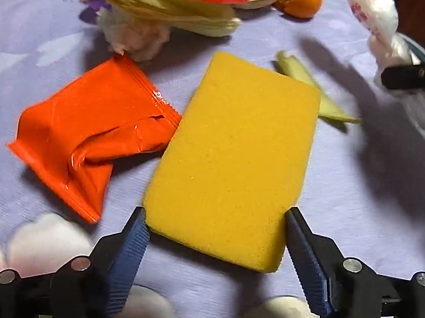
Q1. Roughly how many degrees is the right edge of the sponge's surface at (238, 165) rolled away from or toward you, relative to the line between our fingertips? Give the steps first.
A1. Normal (right, down, forward): (0.07, -0.37, -0.93)
Line between the fingertips: (1.00, 0.01, 0.01)
Result: away from me by 4 deg

